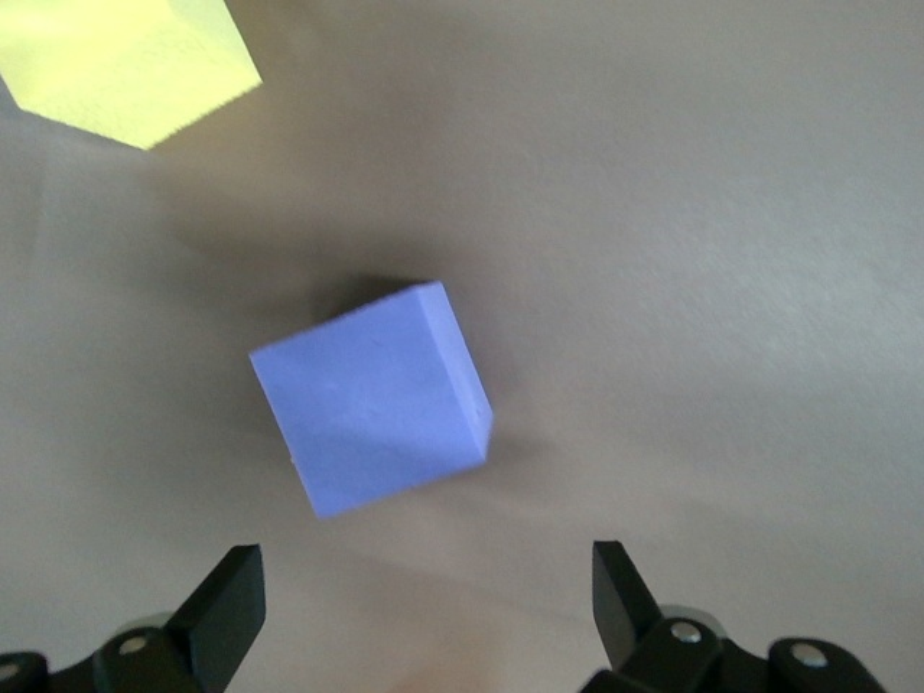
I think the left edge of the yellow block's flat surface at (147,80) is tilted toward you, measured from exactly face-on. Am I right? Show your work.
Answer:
Normal (right, down, forward): (0.44, 0.90, 0.05)
Result: yep
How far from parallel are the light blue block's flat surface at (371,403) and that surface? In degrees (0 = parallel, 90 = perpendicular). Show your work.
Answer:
Normal (right, down, forward): (-0.12, 0.15, -0.98)
Other normal: (0.44, 0.90, 0.05)
Result: 88 degrees
